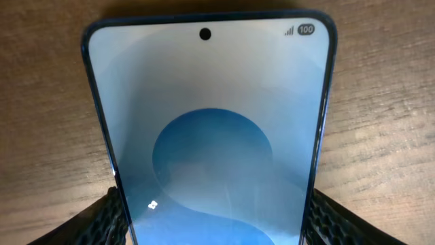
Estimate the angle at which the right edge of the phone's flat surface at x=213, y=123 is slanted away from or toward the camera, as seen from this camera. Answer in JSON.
{"direction": "toward", "degrees": 2}
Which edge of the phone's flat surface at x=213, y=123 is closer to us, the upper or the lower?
upper
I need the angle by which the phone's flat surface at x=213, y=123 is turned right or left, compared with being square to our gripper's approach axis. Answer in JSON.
{"direction": "left", "degrees": 1}
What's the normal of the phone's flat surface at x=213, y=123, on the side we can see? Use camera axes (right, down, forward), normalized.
[-0.02, 0.38, -0.93]
